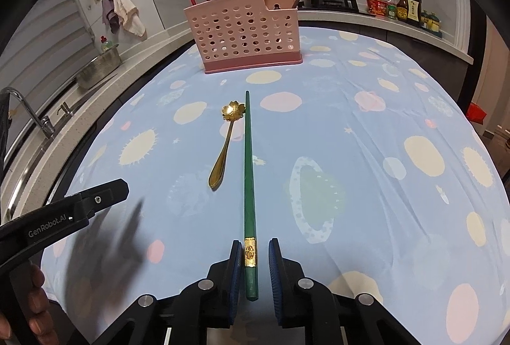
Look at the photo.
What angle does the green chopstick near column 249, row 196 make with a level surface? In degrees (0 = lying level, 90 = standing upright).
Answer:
1 deg.
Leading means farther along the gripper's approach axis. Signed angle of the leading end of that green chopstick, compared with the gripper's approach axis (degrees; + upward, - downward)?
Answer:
42
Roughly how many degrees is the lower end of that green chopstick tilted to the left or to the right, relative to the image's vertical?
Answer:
To the right by 1 deg.
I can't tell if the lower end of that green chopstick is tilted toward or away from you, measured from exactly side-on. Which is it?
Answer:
Toward me.
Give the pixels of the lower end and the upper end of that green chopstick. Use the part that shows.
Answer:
column 252, row 301 and column 247, row 90
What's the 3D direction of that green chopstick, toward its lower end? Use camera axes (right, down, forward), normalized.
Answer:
x=0.03, y=0.76, z=-0.65
